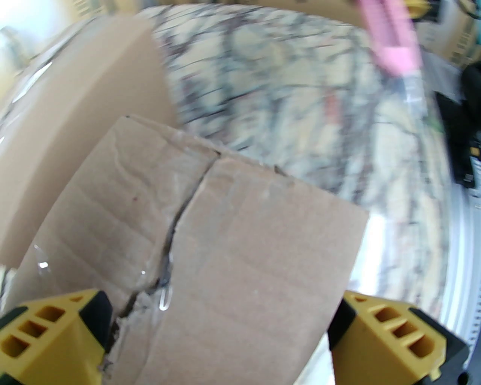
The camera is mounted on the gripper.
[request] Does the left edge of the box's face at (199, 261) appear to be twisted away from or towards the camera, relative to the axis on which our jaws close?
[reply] Away from the camera
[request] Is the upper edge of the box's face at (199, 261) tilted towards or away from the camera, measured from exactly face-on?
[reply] Away from the camera
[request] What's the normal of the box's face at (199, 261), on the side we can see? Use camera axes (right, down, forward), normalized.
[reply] x=-0.03, y=-0.41, z=-0.91
